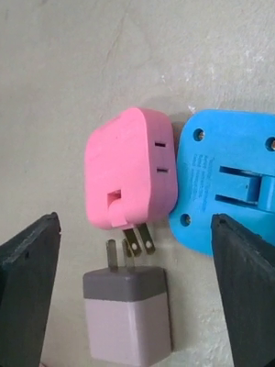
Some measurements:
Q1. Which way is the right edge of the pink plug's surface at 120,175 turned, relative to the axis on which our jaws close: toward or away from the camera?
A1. Toward

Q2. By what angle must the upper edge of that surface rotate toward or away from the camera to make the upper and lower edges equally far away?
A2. 0 degrees

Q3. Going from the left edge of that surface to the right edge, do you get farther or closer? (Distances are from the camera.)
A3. Closer

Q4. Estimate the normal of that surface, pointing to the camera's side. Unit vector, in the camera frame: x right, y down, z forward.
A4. x=-0.81, y=0.01, z=-0.59

